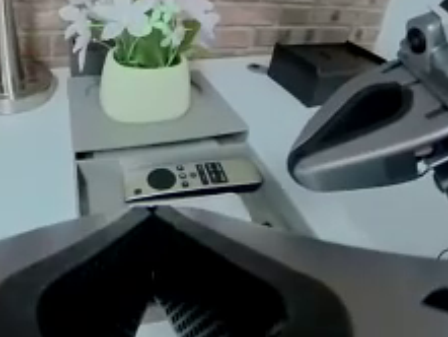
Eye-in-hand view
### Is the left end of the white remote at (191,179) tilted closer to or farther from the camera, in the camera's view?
Closer.

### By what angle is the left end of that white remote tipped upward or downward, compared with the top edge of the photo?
Down by 5°.

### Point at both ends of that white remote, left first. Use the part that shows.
(124,183) and (260,172)

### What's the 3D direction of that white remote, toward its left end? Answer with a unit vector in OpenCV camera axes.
x=-0.93, y=0.09, z=-0.35

